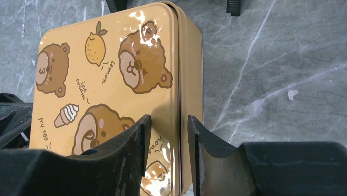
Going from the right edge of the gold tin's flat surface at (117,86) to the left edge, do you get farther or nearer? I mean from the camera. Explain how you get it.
Normal (right, down, forward): [-0.42, 0.01, -0.91]
Result: Farther.
